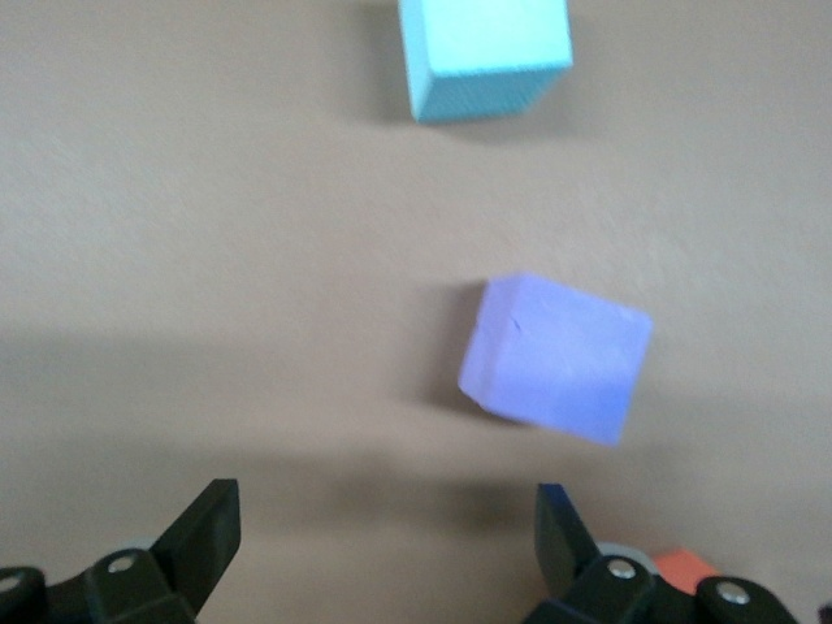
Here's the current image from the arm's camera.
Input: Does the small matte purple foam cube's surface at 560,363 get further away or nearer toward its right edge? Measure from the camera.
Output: further away
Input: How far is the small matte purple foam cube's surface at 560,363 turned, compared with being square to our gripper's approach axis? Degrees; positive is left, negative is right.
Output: -6
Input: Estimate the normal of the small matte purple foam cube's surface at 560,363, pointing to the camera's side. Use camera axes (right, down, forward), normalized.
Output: (0.09, -0.01, -1.00)
